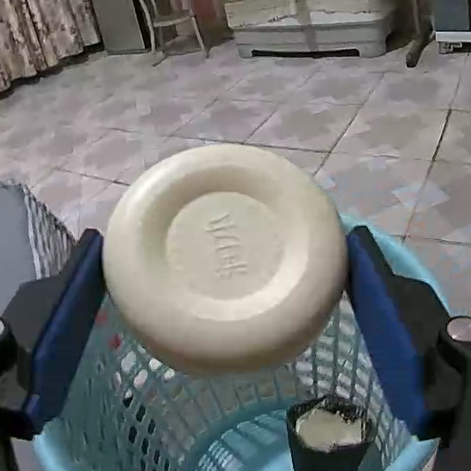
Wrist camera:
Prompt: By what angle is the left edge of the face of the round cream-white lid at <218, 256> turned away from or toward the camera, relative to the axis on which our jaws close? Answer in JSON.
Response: {"direction": "away", "degrees": 3}

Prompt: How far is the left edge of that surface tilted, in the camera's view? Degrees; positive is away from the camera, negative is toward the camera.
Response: 3

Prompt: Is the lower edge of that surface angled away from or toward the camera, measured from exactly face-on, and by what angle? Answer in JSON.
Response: {"direction": "toward", "degrees": 22}

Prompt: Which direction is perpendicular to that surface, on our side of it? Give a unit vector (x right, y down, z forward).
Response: [-0.02, -0.41, -0.91]

